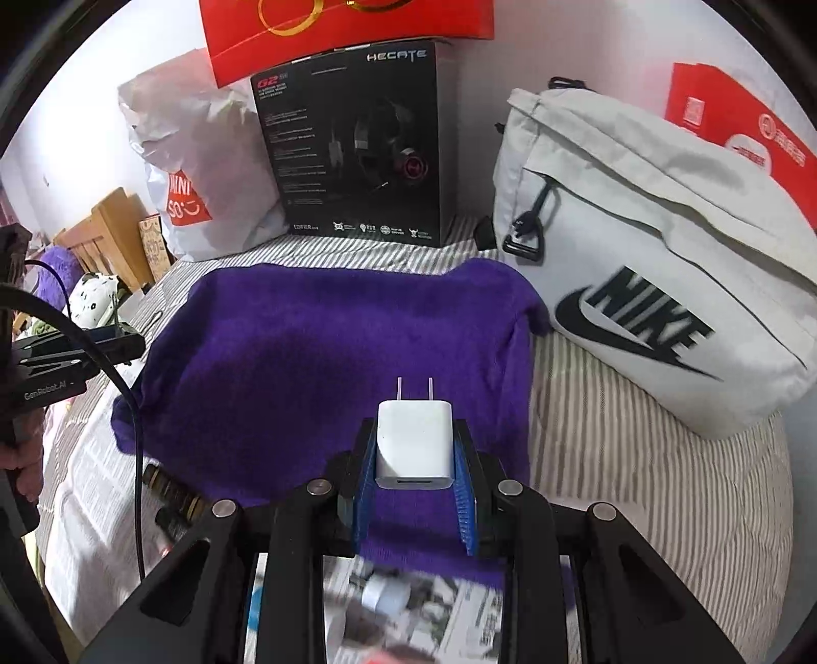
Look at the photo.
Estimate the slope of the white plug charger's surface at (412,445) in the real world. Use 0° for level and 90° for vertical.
9 deg.

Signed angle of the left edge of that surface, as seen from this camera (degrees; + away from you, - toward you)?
2

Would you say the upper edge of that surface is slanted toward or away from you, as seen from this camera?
Away.

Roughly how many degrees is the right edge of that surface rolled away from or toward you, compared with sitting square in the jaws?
2 deg toward.

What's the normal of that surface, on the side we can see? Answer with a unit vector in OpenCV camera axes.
[-0.04, -0.52, -0.85]

